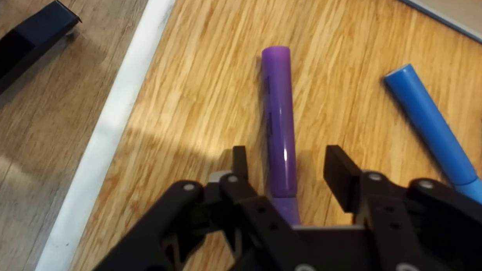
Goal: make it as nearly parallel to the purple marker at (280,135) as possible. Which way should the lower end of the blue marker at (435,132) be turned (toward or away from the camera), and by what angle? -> turn it toward the camera by 21 degrees
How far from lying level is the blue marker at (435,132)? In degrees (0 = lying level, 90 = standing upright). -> 1 degree
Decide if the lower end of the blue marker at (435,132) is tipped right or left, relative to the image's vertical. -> right
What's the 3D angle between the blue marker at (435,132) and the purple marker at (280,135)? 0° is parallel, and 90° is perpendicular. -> 31 degrees
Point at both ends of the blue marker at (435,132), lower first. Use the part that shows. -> (478,204) and (396,69)
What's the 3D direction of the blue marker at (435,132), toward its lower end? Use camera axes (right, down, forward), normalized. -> x=0.53, y=0.84, z=0.05
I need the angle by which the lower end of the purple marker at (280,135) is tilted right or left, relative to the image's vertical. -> right by 2 degrees
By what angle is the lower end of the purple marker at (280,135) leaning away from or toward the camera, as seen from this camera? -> toward the camera by 2 degrees
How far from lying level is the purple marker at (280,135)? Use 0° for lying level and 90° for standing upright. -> 3 degrees
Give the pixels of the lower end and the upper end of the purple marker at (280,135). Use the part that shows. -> (283,224) and (277,45)
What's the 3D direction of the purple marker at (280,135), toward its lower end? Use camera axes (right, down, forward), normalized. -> x=0.03, y=1.00, z=-0.04
